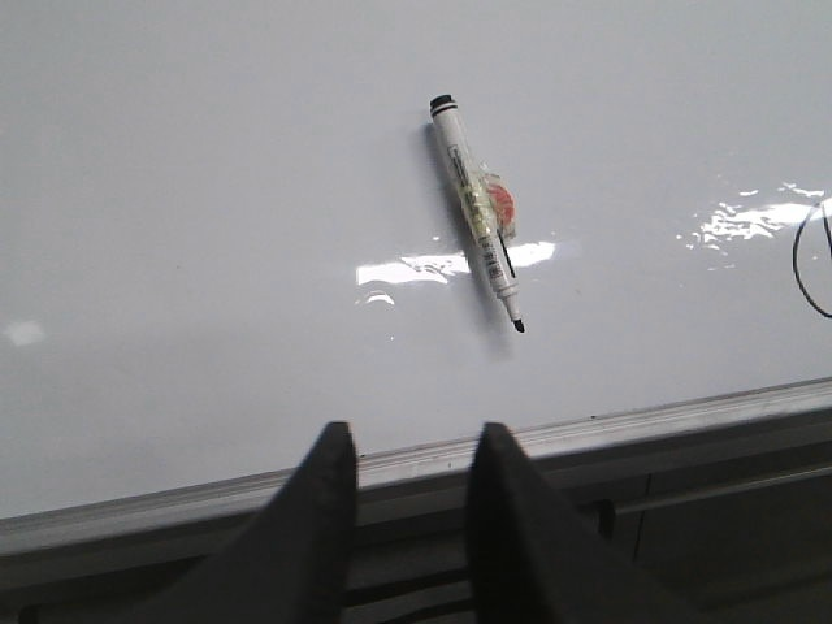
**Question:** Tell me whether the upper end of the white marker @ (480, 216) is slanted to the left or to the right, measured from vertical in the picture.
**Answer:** left

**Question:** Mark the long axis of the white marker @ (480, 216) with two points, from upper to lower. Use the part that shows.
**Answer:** (437, 97) and (522, 331)

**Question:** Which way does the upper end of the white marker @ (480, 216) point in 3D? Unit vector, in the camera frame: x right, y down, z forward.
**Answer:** [-0.34, -0.94, -0.03]

